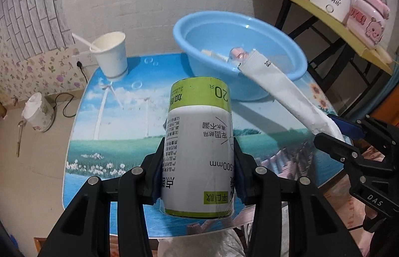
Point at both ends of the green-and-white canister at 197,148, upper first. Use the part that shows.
200,76 and 194,218
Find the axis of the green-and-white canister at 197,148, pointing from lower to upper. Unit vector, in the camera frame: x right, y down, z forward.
(0.04, -0.94, 0.35)
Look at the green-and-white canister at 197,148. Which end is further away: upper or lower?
upper
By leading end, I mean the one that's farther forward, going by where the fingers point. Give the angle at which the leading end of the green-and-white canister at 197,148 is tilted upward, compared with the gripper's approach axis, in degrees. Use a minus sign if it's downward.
45
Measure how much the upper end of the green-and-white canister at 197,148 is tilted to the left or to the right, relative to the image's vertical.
2 degrees right
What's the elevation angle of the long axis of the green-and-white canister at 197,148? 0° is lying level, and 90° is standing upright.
9 degrees
